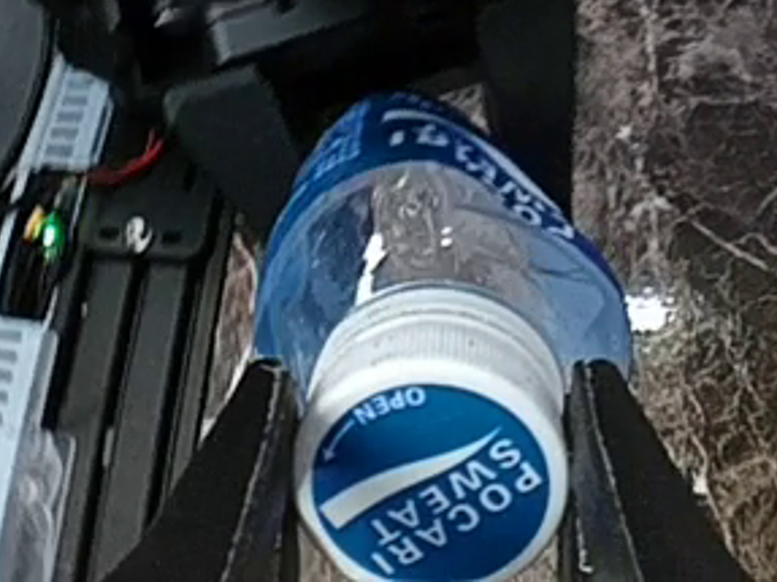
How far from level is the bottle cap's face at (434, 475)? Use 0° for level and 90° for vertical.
41 degrees
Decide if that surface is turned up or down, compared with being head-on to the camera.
down
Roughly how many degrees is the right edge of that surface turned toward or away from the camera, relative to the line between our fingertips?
toward the camera by 2 degrees
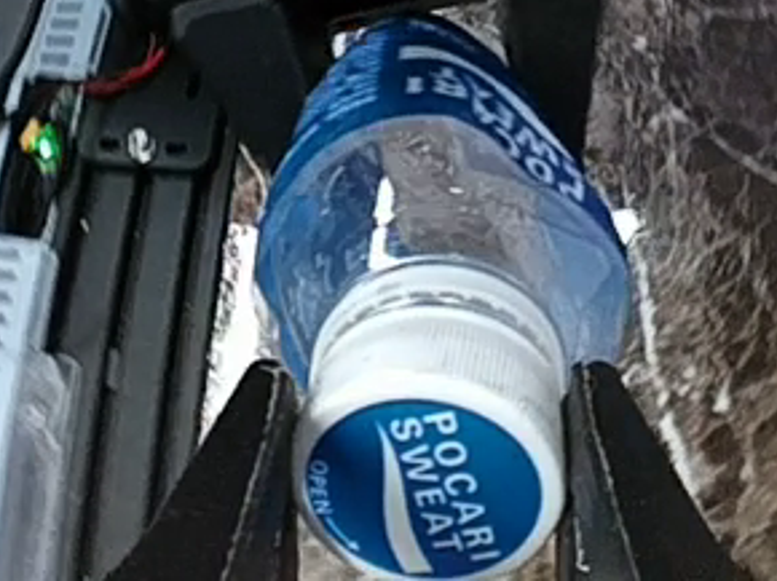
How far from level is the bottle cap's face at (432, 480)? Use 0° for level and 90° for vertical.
45 degrees
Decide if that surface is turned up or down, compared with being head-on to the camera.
down
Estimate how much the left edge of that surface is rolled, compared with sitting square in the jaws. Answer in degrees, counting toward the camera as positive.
-5
